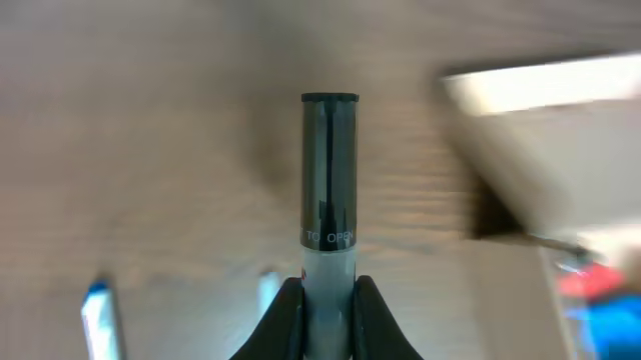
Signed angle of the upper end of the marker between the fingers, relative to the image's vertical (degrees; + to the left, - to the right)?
-1
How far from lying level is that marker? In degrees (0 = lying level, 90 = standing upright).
13 deg
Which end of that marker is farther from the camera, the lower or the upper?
Lower
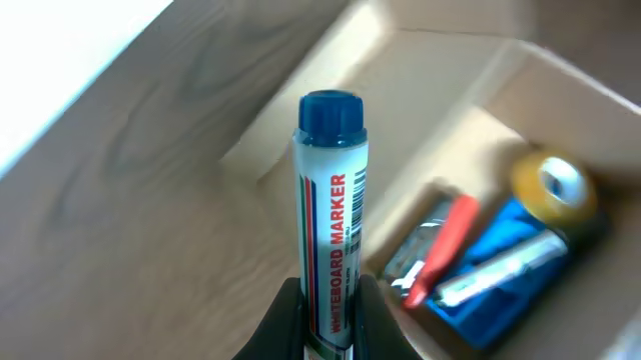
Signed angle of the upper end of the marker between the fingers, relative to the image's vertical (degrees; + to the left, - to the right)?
-1
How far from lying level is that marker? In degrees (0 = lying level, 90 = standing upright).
33 deg
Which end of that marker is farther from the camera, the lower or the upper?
Lower
